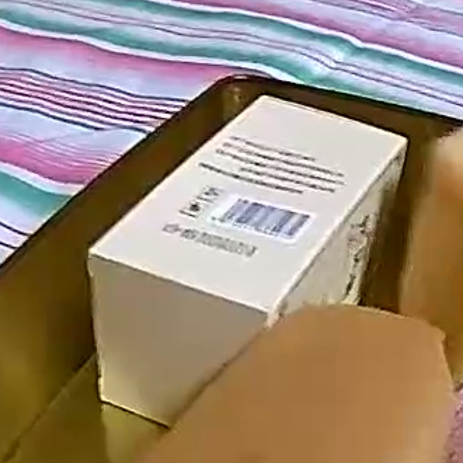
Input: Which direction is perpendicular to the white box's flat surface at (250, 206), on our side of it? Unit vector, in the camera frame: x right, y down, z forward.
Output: x=0.03, y=-0.82, z=-0.57
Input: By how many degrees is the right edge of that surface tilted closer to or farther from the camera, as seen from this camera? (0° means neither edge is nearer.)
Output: farther by 5 degrees
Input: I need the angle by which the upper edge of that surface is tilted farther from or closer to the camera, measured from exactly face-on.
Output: farther by 57 degrees
